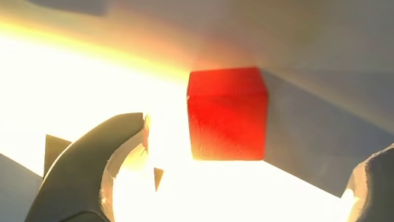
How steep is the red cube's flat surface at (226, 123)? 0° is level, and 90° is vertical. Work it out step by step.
Normal (right, down, forward): (-0.03, 0.40, -0.92)
Up: (-0.05, 0.43, -0.90)
Result: 3 degrees
